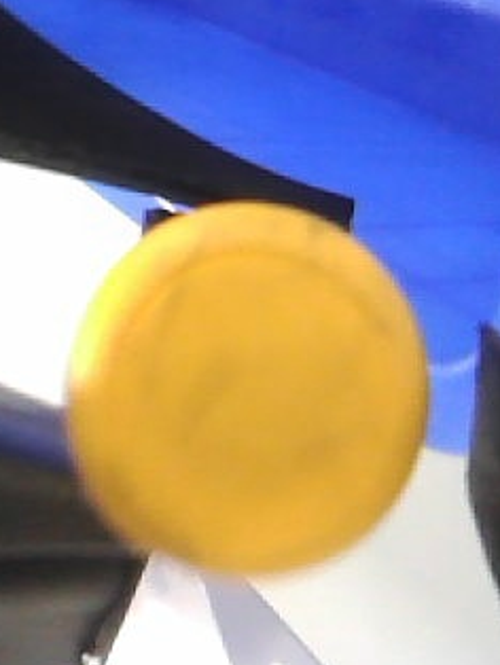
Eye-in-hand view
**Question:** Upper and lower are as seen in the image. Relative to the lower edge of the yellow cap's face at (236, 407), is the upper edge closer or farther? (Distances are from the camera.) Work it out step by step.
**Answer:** Normal (right, down, forward): x=0.08, y=0.14, z=-0.99
Result: closer

